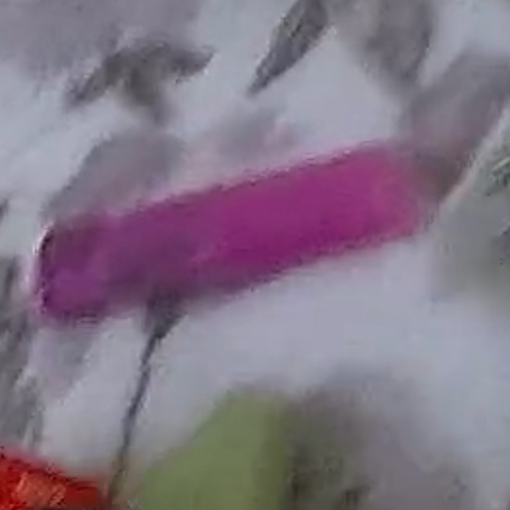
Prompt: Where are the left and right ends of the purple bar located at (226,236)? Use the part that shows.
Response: (32,289) and (422,184)

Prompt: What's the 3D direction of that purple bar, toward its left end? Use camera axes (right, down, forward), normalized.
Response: (-0.91, 0.24, 0.35)

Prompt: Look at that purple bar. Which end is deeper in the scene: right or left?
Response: Left

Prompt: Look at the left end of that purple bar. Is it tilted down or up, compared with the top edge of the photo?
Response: Down

